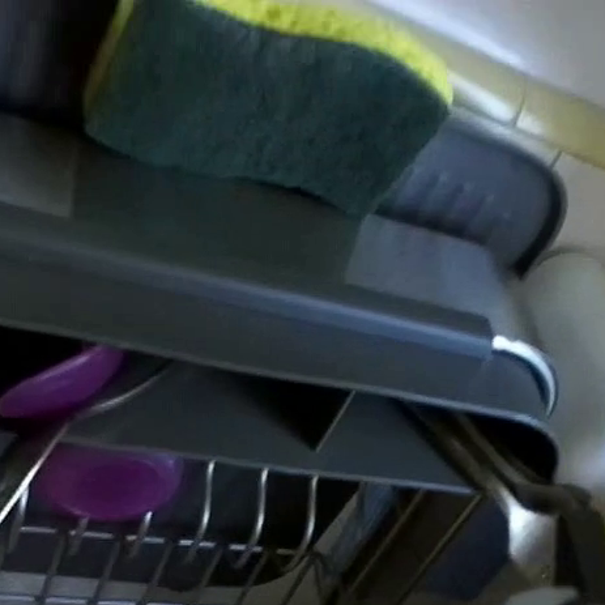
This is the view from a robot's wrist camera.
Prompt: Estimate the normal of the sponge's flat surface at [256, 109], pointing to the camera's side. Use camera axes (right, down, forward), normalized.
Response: [0.06, 0.80, -0.59]

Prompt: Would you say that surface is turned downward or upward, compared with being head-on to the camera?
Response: downward

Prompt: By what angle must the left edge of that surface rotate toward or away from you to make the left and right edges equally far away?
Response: turn it 2° away from me

